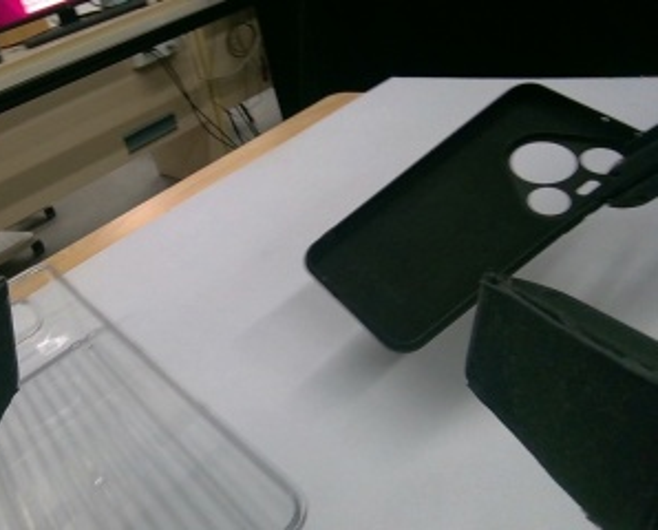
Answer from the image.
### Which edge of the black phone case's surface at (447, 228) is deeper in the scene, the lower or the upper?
Upper.

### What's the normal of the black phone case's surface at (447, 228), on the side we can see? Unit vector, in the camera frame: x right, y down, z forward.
(-0.04, -0.43, -0.90)

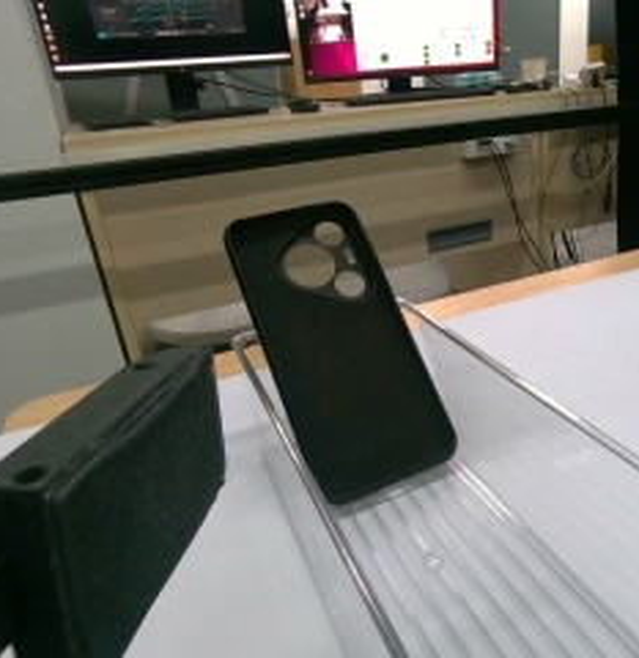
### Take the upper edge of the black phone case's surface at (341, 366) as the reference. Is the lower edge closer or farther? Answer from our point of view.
Closer.

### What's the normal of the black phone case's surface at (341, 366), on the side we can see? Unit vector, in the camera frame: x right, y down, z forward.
(0.12, -0.42, -0.90)

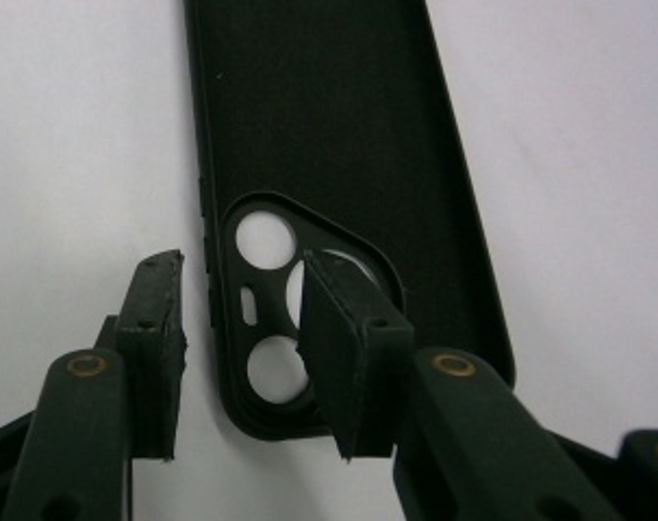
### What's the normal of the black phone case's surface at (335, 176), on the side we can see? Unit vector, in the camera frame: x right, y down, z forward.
(0.37, -0.23, -0.90)

